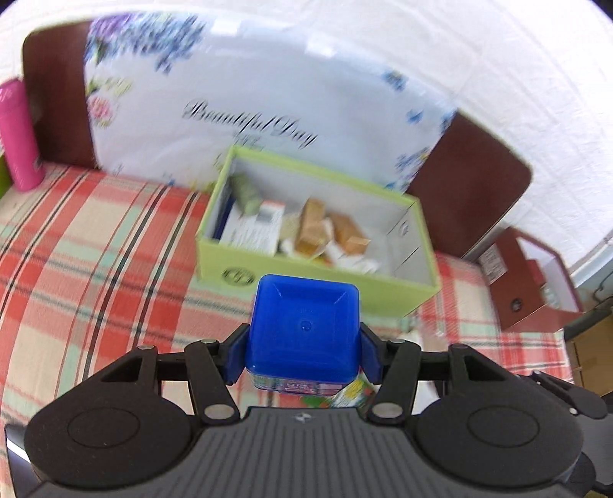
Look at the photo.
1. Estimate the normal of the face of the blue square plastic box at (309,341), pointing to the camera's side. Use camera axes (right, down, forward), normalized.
[0.06, -0.55, -0.83]
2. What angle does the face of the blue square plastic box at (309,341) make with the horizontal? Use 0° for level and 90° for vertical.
14 degrees.
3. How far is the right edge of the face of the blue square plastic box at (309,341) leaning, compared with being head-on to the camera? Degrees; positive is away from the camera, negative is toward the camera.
5
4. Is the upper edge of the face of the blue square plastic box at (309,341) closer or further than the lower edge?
Further.
